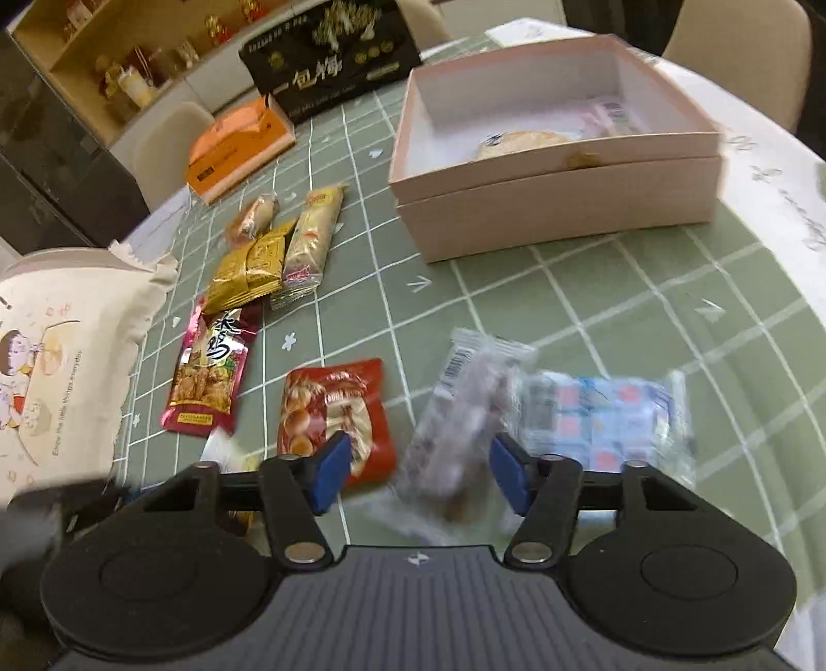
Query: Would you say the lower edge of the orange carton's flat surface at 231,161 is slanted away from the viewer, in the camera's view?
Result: Yes.
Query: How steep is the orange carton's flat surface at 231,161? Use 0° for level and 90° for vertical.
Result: 83 degrees.
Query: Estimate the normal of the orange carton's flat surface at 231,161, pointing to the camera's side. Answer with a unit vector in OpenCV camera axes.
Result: (0.27, 0.68, -0.68)
